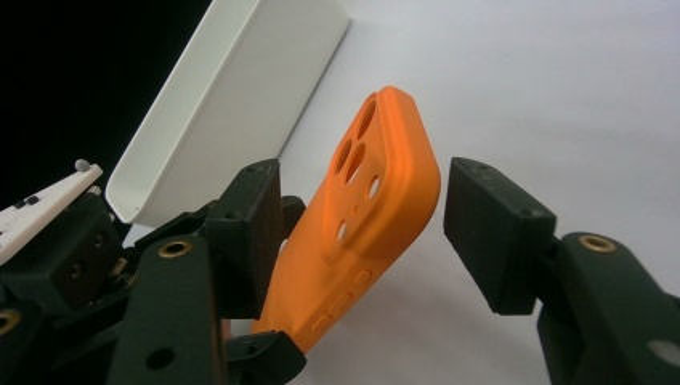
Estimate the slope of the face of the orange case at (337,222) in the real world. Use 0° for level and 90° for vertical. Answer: 32°
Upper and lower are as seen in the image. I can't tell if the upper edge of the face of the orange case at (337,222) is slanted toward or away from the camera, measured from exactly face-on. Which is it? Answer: Away
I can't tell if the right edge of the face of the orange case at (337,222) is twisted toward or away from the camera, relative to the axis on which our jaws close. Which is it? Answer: Toward
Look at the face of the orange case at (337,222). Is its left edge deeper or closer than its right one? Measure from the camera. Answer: Deeper
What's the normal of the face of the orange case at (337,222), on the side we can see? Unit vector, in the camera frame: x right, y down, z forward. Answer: [-0.89, -0.36, -0.27]
